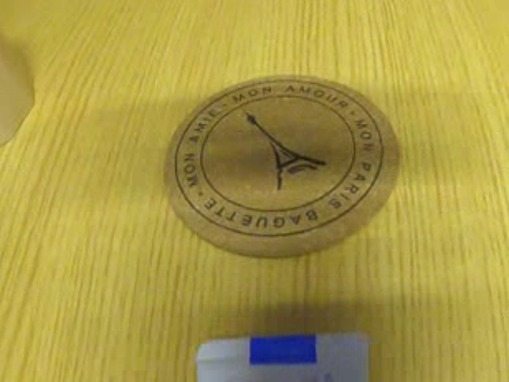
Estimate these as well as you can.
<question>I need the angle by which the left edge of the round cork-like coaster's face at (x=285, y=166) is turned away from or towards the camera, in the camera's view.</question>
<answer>8° away</answer>
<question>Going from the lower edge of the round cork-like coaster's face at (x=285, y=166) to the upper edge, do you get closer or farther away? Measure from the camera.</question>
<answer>farther away</answer>
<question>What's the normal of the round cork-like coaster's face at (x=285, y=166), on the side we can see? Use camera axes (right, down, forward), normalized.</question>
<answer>x=-0.17, y=-0.53, z=-0.83</answer>
